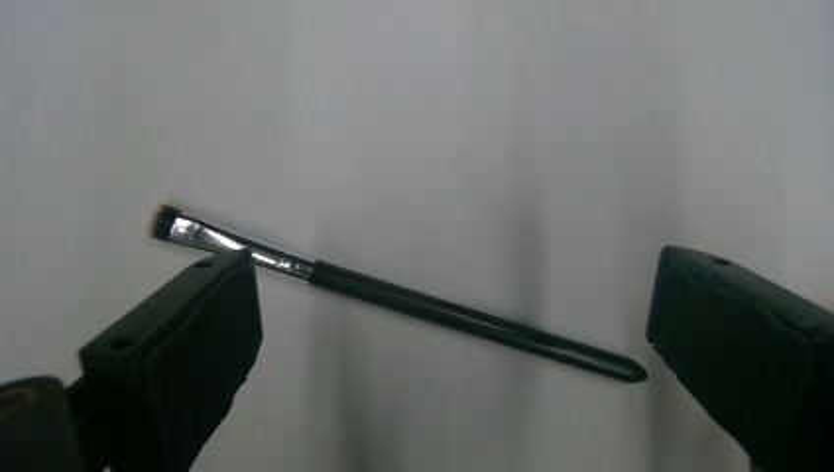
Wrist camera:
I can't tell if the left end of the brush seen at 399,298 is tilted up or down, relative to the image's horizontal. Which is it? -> up
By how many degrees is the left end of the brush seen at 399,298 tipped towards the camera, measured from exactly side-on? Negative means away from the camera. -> 3
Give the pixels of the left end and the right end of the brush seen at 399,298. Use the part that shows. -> 154,220 and 646,377
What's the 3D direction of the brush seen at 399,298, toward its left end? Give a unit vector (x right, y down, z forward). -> (-0.95, -0.31, -0.03)
